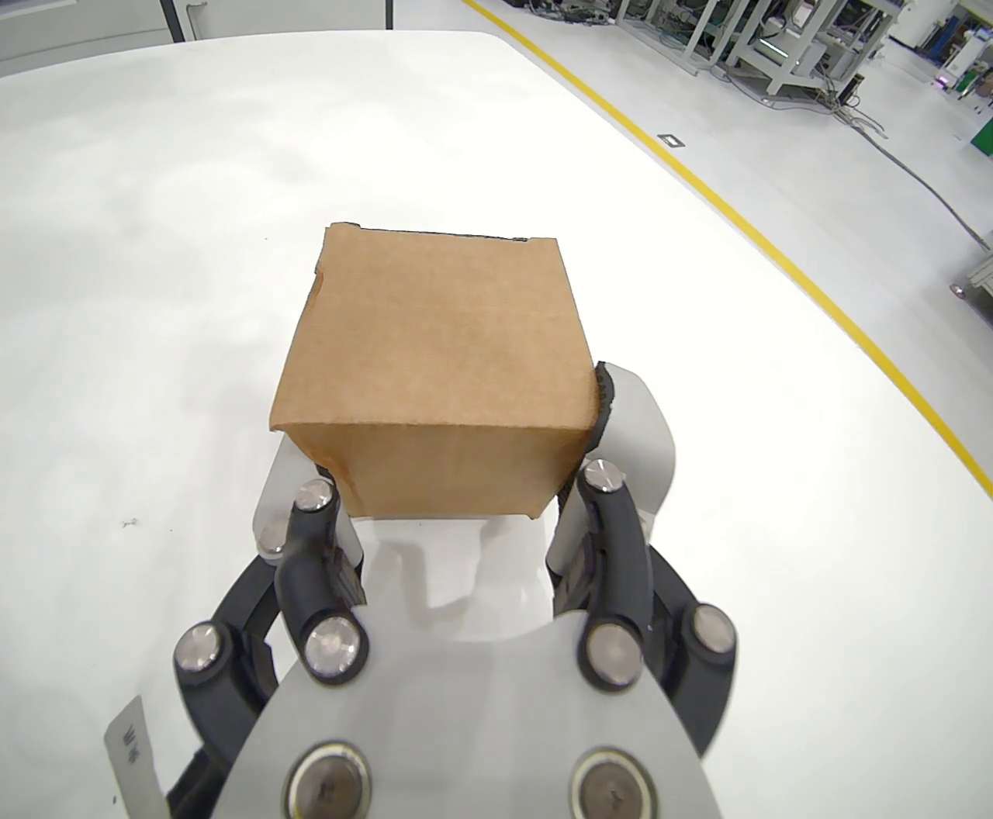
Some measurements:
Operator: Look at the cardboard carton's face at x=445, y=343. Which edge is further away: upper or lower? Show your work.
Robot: Normal (right, down, forward): (0.12, -0.51, -0.85)
Result: Upper.
